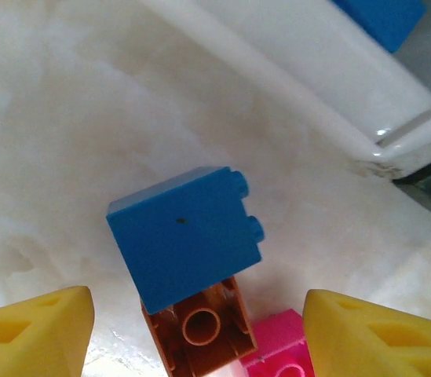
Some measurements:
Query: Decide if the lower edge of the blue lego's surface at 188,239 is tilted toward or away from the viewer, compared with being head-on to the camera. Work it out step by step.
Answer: Normal (right, down, forward): (0.30, 0.08, -0.95)
Result: away
